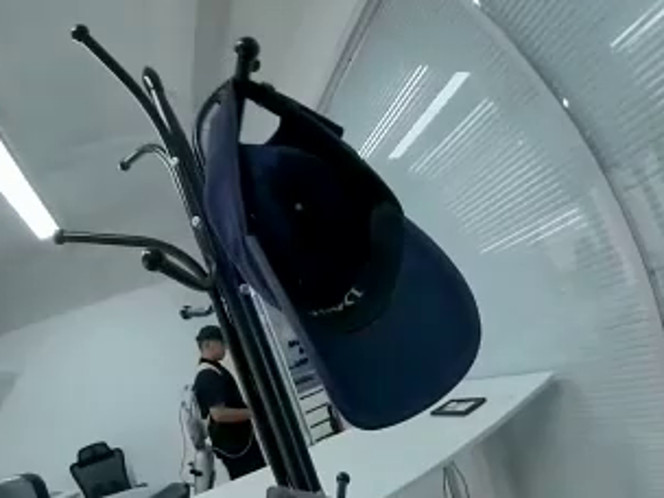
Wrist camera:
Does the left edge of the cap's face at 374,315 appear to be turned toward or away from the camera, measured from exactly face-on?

Toward

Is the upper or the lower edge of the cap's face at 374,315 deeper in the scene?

Upper

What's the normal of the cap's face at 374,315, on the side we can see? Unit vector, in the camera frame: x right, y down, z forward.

x=0.20, y=-0.42, z=-0.88

